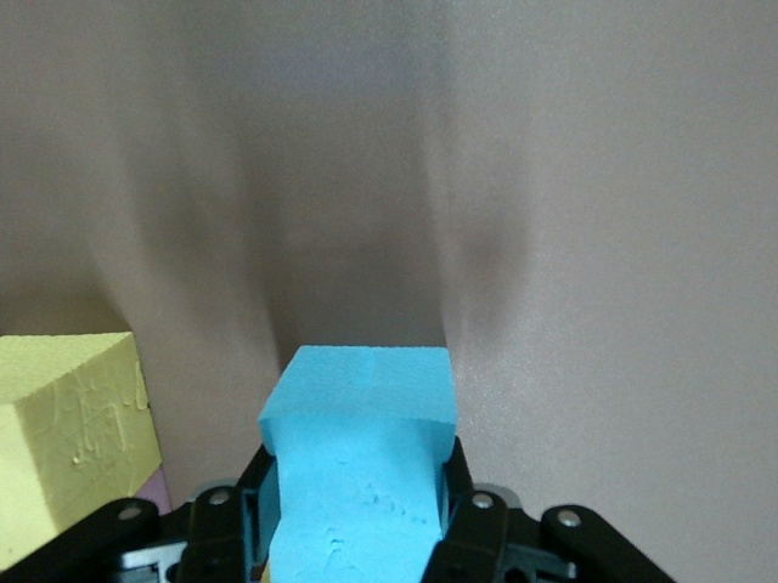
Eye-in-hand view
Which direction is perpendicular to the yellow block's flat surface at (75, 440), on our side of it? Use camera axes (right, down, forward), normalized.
x=0.99, y=-0.04, z=-0.09
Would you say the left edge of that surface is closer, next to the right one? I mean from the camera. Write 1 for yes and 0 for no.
1
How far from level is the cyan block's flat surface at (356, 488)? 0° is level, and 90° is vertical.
5 deg
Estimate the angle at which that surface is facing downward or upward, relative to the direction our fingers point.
downward by 7 deg
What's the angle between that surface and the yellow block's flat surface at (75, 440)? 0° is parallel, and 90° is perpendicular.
88 deg
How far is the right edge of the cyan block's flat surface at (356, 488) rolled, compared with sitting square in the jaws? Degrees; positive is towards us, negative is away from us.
3
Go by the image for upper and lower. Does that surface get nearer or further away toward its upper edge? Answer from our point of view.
nearer
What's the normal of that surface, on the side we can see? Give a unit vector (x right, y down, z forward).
x=-0.05, y=0.19, z=-0.98
